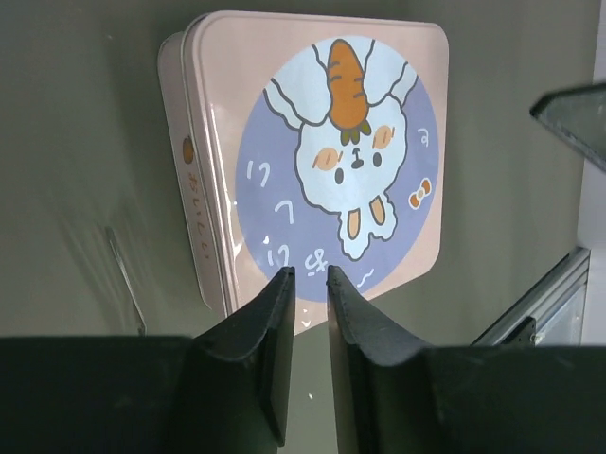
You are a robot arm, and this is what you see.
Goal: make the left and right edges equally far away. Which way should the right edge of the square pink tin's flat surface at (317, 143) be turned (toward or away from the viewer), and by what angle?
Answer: Turn it 33 degrees toward the viewer
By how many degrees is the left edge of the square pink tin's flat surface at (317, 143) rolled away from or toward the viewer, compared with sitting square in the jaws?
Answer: 33 degrees toward the viewer
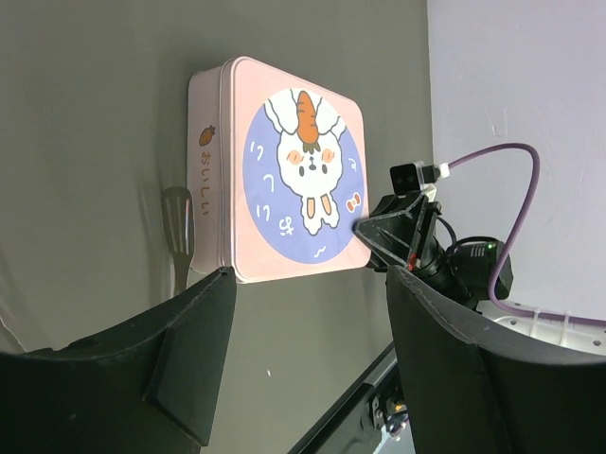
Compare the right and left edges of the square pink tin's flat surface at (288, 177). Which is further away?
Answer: The right edge
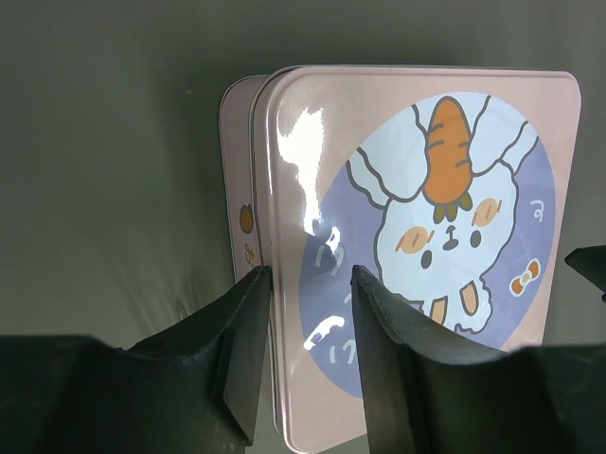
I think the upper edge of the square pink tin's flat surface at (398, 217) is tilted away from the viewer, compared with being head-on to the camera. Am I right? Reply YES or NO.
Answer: NO
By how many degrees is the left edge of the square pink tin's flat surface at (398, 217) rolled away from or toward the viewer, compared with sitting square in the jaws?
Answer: 26 degrees toward the viewer
